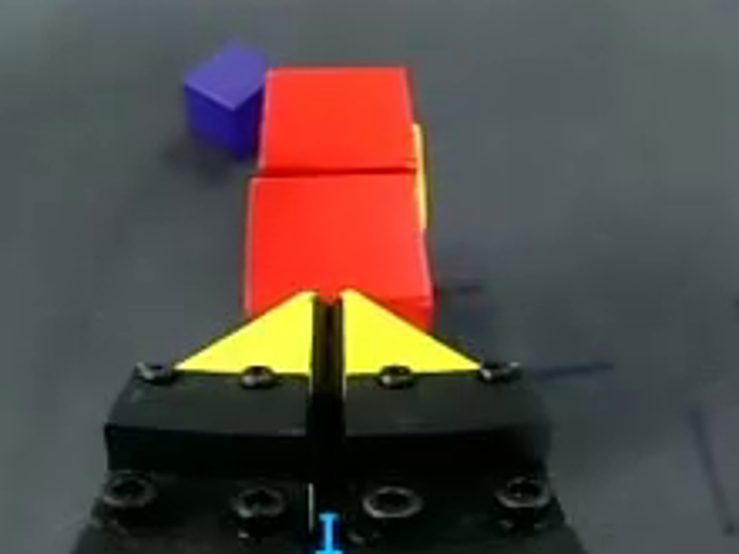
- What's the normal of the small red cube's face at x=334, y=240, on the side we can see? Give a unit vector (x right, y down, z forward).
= (0.01, -0.56, -0.83)
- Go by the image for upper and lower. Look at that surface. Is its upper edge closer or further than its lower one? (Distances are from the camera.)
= further
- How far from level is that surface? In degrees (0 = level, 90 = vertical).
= 1 degree
